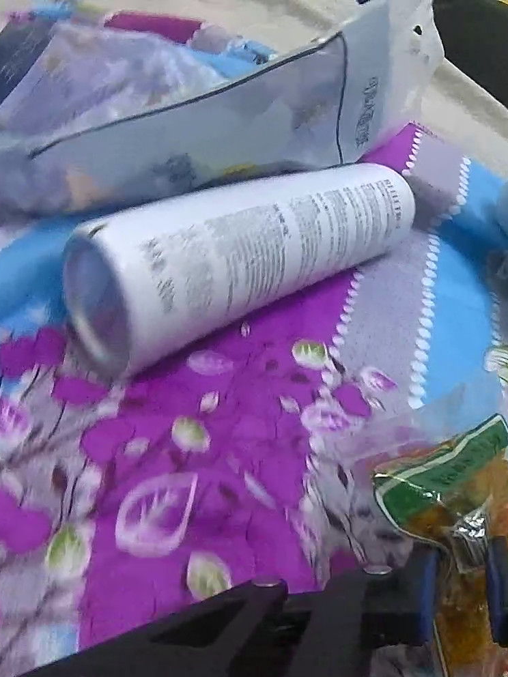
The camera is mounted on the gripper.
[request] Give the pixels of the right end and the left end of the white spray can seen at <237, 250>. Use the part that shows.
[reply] <414, 200> and <70, 319>
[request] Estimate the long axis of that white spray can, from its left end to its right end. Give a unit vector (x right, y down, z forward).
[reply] (0.69, -0.36, 0.63)
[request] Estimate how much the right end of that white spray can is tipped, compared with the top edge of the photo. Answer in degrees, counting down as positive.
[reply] -19
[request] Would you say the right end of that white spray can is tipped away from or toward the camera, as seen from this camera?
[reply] away
